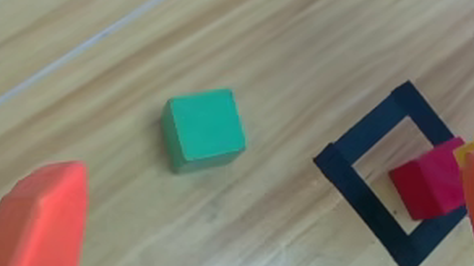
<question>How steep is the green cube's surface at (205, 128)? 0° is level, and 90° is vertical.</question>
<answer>1 deg.</answer>
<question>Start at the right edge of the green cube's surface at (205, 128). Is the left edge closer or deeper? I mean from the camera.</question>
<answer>Closer.</answer>
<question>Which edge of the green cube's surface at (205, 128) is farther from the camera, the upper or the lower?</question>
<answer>Upper.</answer>
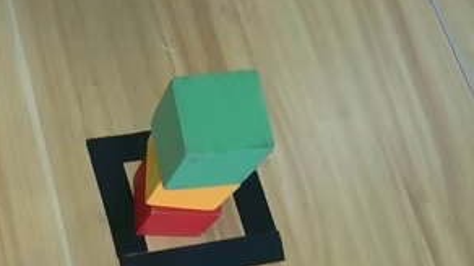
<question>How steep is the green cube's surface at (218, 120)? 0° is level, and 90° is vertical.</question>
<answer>4 deg.</answer>
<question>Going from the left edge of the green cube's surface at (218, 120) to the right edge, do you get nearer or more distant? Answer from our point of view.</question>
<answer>More distant.</answer>
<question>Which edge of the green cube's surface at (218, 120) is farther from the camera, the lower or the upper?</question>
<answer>Upper.</answer>
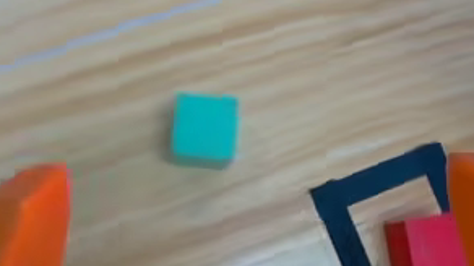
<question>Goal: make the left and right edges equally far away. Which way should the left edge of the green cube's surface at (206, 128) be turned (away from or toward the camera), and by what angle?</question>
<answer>Turn it 3 deg away from the camera.</answer>
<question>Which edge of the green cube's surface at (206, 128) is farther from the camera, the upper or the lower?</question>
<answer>Upper.</answer>
